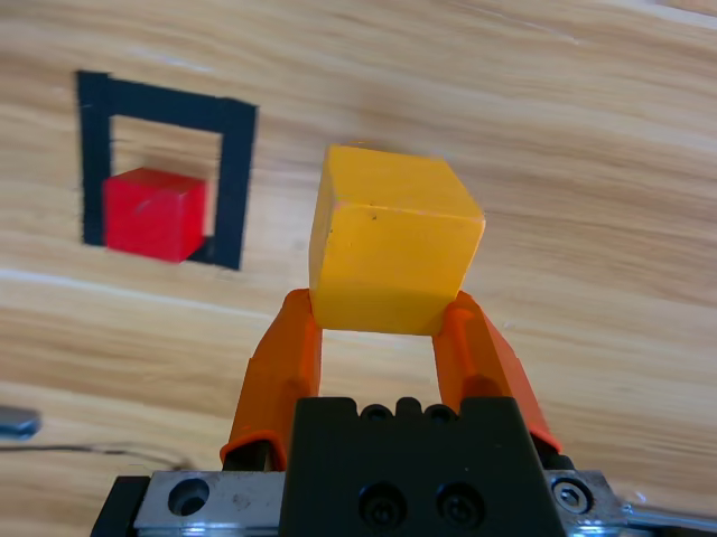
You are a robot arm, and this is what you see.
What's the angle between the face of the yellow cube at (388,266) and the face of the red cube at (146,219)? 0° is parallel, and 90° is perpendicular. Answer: 18 deg.
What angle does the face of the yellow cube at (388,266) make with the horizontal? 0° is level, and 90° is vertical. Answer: 16 deg.
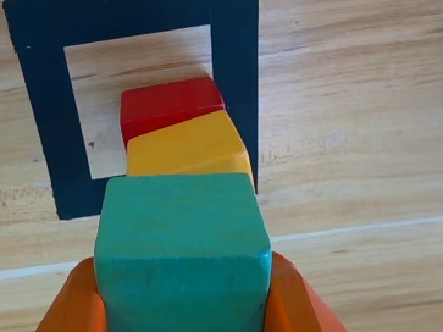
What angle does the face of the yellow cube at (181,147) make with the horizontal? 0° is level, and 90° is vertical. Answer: 84 deg.
